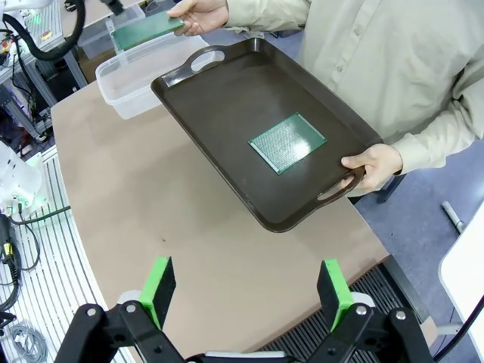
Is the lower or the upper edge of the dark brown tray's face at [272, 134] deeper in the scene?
the upper edge
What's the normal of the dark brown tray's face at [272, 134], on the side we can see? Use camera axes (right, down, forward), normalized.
[0.03, -0.46, -0.89]
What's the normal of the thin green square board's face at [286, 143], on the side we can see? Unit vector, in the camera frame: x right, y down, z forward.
[0.03, -0.47, -0.88]
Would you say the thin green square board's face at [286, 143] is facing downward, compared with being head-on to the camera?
no
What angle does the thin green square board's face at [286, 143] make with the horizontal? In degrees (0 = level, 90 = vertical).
2°
